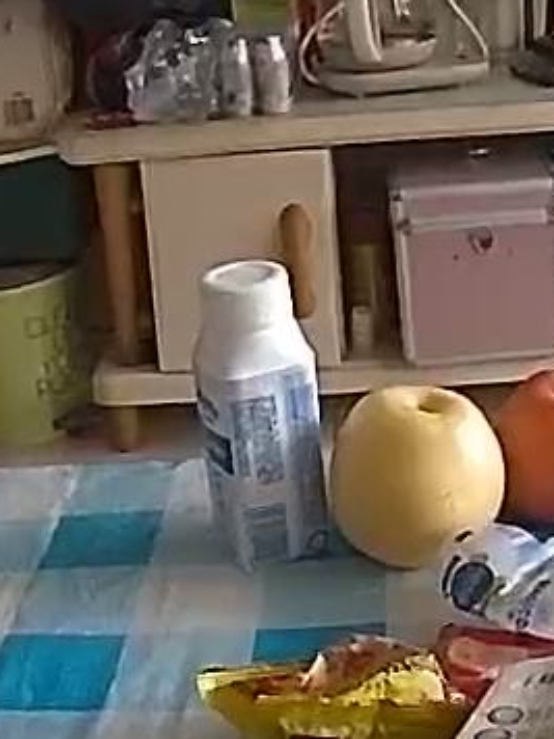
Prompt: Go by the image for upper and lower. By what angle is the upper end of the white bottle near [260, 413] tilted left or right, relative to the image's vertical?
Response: 6 deg left

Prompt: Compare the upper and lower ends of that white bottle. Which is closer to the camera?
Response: The upper end

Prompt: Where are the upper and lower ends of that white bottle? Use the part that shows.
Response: [244, 261] and [277, 565]

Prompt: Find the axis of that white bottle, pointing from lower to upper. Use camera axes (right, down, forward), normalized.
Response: (-0.10, -0.95, -0.31)

